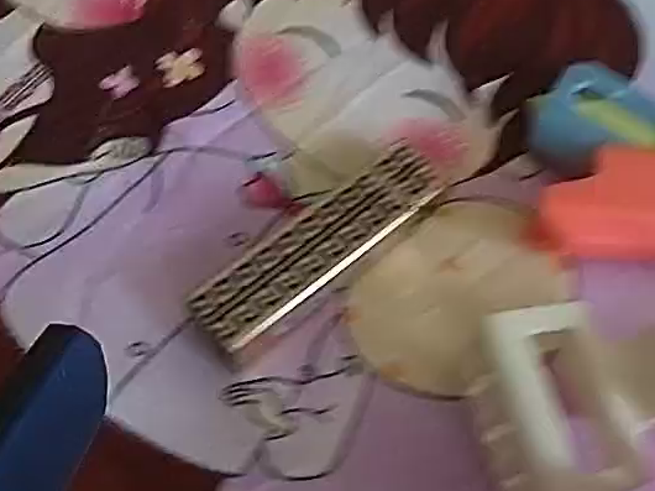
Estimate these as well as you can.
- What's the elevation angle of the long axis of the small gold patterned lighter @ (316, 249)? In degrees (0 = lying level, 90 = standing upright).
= 0°
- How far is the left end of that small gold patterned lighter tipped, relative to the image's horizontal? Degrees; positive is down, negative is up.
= 38
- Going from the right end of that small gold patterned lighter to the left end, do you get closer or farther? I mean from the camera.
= Closer
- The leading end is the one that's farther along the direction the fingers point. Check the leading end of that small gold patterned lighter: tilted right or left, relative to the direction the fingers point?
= Right
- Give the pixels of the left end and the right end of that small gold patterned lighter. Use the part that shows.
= (205, 335) and (427, 161)
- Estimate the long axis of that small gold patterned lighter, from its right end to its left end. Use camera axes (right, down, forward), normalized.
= [-0.74, 0.59, -0.32]
